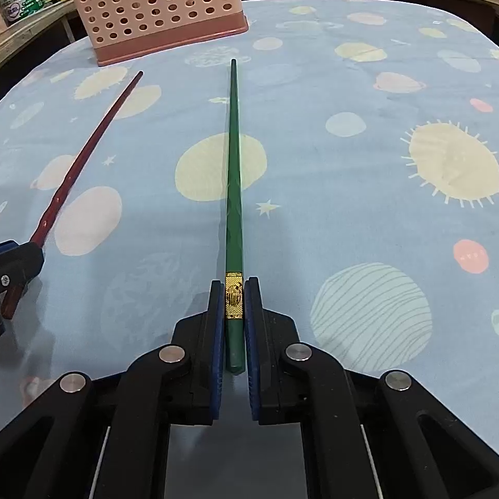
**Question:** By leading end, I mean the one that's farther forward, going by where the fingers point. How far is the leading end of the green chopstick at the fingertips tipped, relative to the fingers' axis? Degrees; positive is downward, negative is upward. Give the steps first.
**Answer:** Ends: upper x=233, y=59; lower x=234, y=374
Axis, lower to upper (right, down, forward): [-0.03, -0.83, 0.56]
Fingers: [-0.04, -0.37, 0.93]
Result: -34

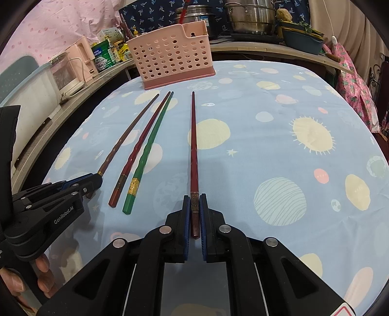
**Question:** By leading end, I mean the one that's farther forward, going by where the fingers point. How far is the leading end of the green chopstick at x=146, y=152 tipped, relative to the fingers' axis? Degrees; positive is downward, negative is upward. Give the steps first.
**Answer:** Ends: upper x=172, y=91; lower x=126, y=214
Axis, lower to upper (right, down, forward): [0.09, -0.77, 0.64]
Fingers: [0.01, -0.22, 0.98]
Result: -38

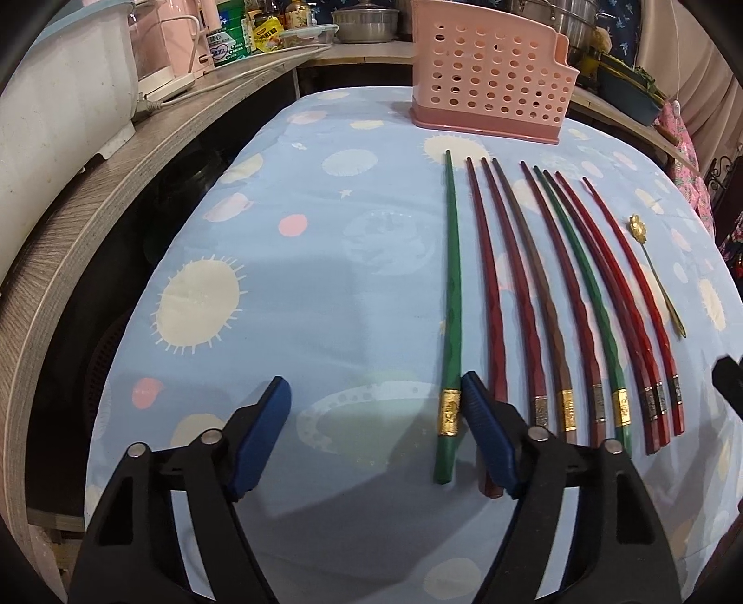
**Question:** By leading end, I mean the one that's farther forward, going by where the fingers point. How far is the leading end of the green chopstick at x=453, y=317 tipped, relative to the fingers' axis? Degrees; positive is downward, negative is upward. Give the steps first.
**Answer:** Ends: upper x=447, y=150; lower x=440, y=483
Axis, lower to upper (right, down, forward): [0.16, -0.84, 0.52]
Fingers: [-0.01, -0.27, 0.96]
Result: -43

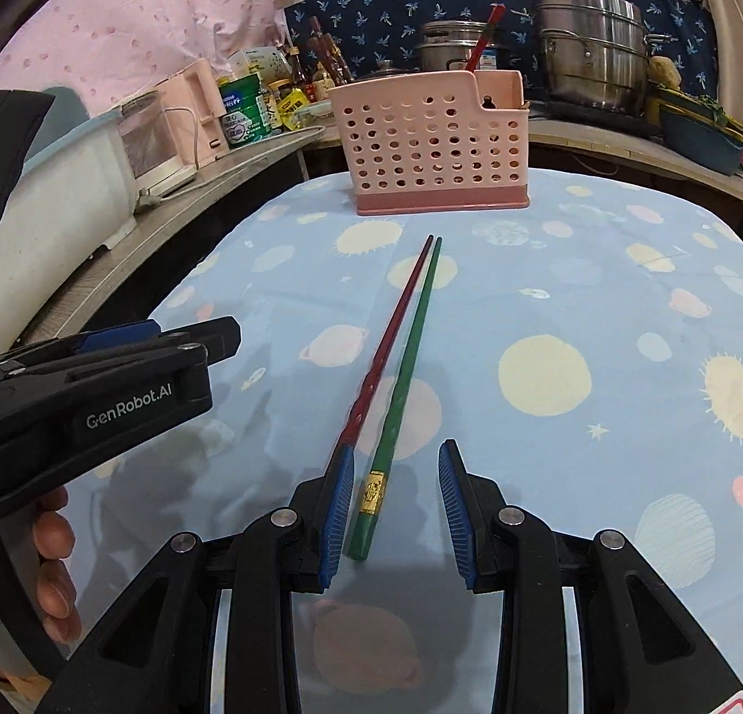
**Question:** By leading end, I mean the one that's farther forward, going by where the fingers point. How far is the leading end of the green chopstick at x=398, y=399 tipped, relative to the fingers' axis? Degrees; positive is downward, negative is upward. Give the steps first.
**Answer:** Ends: upper x=439, y=237; lower x=355, y=560
Axis, lower to upper (right, down, forward): [0.26, -0.74, 0.62]
Fingers: [0.07, -0.22, 0.97]
Result: -36

